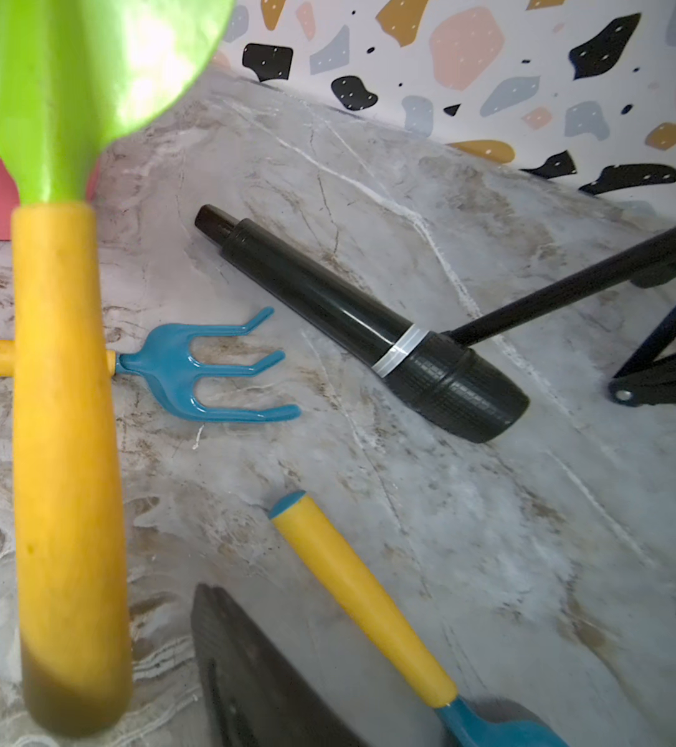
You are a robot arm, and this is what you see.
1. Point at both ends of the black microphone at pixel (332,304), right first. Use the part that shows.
(509,426) and (198,212)
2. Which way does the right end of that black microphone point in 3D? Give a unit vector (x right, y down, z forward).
(0.76, 0.64, -0.08)
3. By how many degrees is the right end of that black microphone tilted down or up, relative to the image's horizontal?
down by 34°
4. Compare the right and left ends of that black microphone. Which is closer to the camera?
the right end
